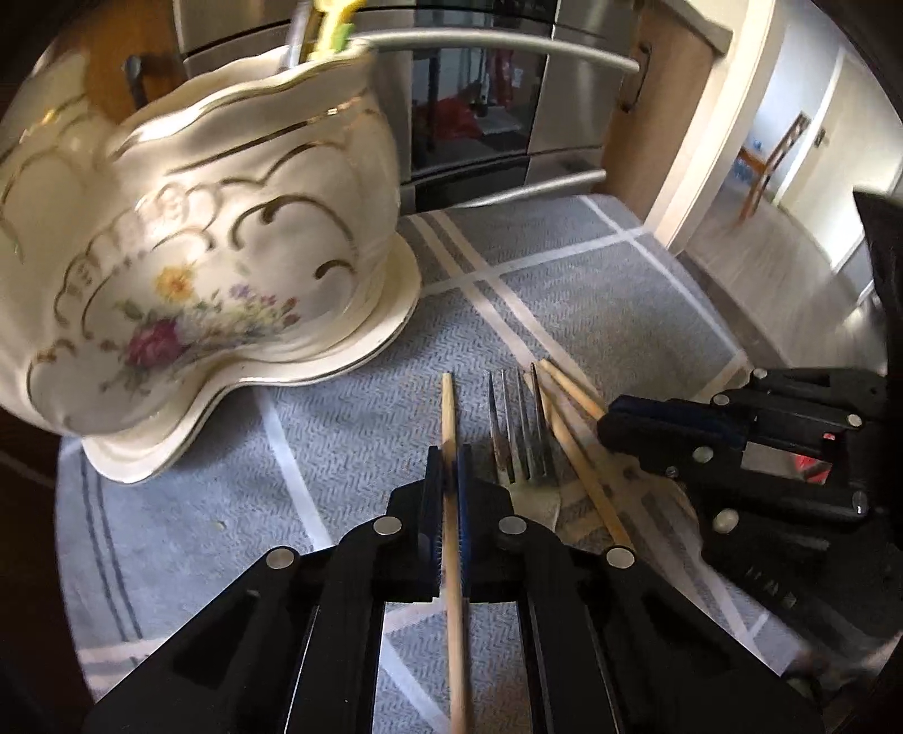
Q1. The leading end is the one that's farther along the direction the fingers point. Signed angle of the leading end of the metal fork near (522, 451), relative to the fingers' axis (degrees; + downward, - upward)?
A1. -46

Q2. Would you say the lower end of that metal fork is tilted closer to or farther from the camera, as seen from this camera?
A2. Closer to the camera

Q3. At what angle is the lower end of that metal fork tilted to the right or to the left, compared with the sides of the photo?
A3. 15 degrees to the right

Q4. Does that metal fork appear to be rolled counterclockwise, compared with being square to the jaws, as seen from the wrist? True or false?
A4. True

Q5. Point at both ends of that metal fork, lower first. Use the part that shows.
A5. (543, 532) and (498, 369)

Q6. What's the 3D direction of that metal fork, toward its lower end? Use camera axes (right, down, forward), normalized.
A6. (0.20, 0.85, -0.48)

